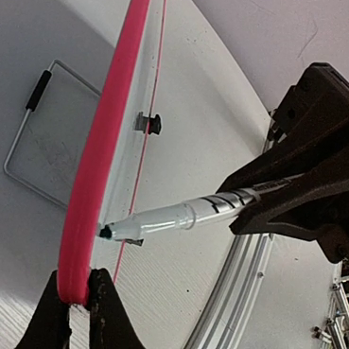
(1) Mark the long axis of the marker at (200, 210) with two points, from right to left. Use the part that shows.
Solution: (299, 177) and (99, 235)
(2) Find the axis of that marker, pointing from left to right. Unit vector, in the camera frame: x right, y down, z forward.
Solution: [0.82, -0.16, 0.55]
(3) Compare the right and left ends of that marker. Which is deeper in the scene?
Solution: The right end
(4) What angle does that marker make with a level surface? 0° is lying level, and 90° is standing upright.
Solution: 18 degrees
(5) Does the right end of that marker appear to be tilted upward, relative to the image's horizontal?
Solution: Yes
